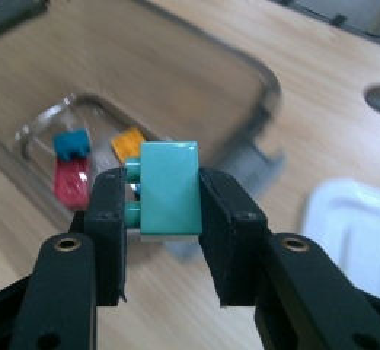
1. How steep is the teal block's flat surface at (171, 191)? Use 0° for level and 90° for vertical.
9°
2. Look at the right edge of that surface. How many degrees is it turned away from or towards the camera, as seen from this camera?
away by 5°
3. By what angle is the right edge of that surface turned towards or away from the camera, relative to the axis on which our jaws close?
towards by 2°
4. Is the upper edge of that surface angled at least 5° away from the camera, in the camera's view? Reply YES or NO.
YES
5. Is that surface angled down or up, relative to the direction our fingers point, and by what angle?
up by 40°
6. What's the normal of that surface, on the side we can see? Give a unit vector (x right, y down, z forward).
(0.14, -0.37, -0.92)
